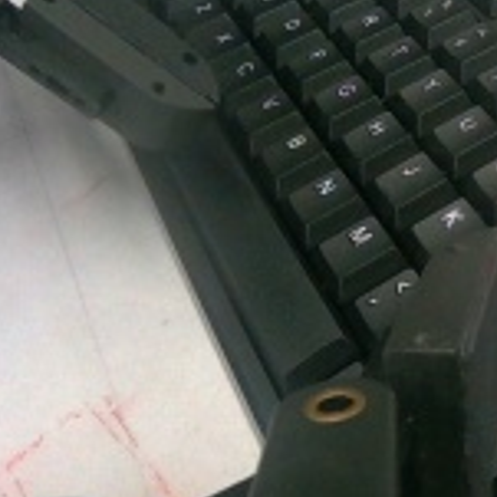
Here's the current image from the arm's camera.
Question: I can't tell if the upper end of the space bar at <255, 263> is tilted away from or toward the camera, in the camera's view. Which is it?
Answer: Away from the camera

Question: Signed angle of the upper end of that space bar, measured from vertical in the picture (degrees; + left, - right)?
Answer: 28

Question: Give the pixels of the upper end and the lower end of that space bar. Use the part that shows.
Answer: <189, 137> and <319, 381>

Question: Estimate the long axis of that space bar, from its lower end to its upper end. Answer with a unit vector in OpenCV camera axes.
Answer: x=-0.31, y=-0.63, z=0.71

